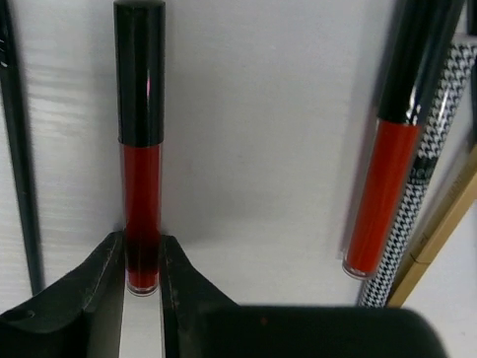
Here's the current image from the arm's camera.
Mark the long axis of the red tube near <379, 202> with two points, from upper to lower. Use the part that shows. <402, 123> and <356, 277>
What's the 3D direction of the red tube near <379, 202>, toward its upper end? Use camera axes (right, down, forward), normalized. (0.03, -0.84, -0.53)
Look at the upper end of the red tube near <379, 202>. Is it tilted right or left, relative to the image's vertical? Right.
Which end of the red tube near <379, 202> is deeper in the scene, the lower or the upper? Lower.
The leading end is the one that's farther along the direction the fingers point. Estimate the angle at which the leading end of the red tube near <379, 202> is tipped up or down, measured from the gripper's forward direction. Up by 74°.
